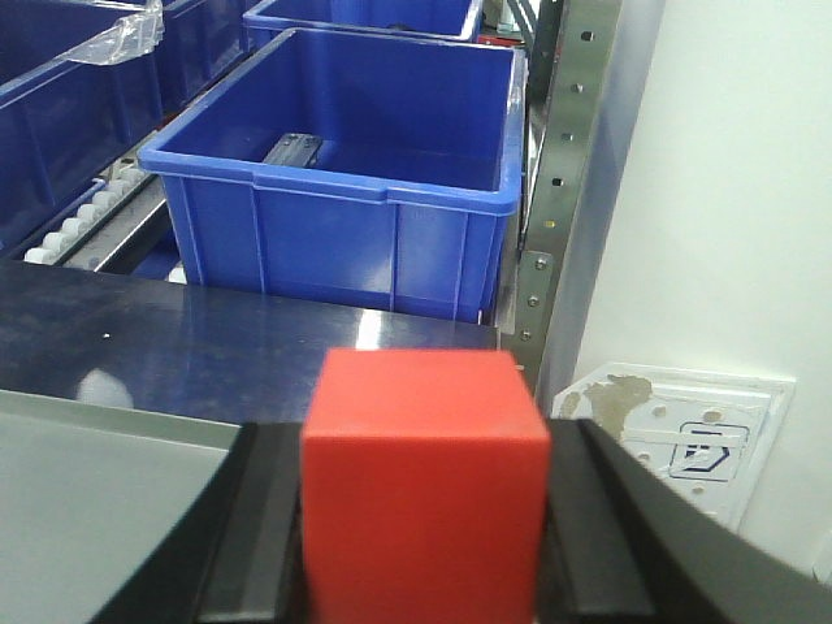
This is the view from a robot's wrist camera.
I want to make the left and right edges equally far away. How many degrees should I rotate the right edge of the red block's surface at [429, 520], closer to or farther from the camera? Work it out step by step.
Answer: Normal (right, down, forward): x=0.07, y=0.40, z=-0.91
Result: Turn it 7° closer to the camera.
